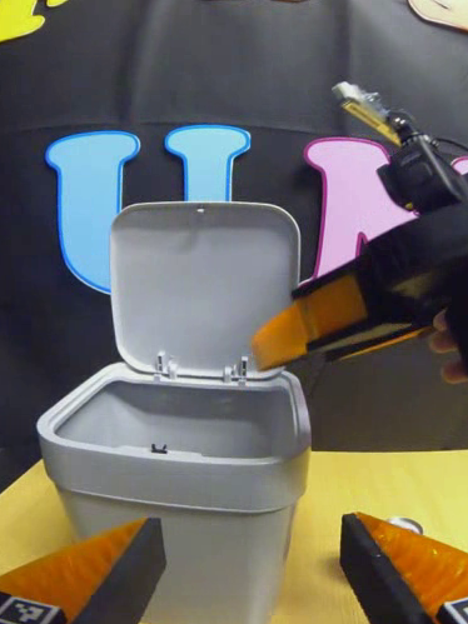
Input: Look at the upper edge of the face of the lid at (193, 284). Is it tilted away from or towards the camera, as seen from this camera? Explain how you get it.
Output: Normal (right, down, forward): [-0.02, 0.28, -0.96]
Result: towards
